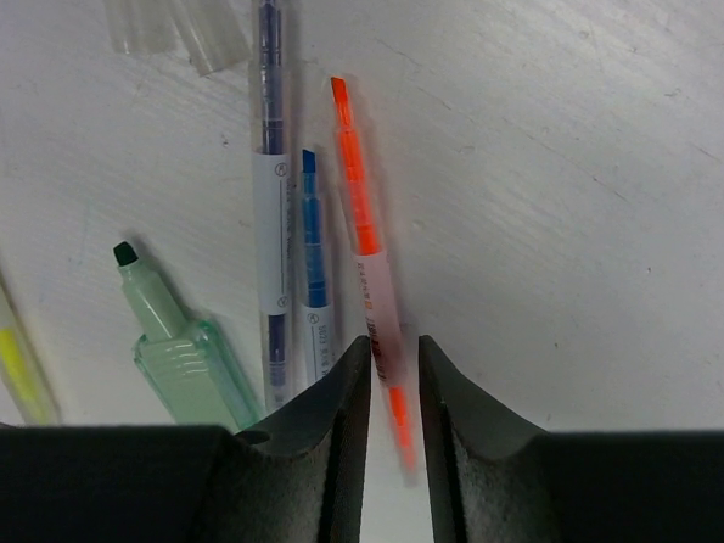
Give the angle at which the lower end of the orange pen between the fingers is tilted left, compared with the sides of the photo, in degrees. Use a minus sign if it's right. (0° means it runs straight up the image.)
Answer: -11
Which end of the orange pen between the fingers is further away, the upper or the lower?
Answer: the lower end
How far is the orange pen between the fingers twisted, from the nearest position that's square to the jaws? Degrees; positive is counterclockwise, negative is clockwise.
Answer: 9
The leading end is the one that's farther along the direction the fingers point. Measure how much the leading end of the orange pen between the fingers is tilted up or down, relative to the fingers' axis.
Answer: 67° up
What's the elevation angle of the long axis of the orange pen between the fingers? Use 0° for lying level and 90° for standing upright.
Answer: 2°
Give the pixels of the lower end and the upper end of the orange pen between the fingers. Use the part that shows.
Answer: (411, 470) and (336, 77)
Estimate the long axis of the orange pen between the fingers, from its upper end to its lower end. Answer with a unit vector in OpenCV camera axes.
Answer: x=0.18, y=0.89, z=0.42
